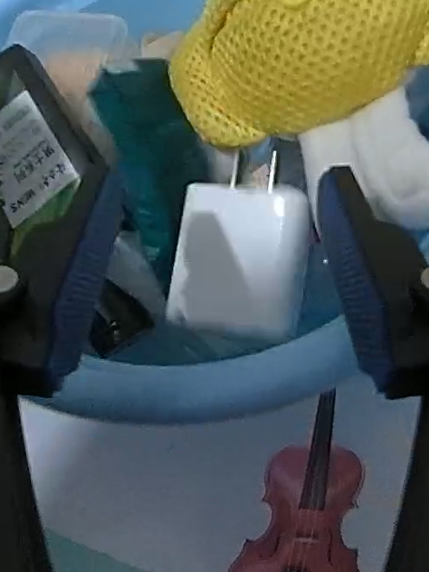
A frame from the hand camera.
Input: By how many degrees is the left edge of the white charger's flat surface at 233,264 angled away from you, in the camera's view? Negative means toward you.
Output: 18
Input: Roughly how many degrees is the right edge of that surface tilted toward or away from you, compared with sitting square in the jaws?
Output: 20° toward.
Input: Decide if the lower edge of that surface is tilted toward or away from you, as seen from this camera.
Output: Toward.
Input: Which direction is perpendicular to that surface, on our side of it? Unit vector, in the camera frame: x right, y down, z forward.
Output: (-0.34, -0.12, -0.93)
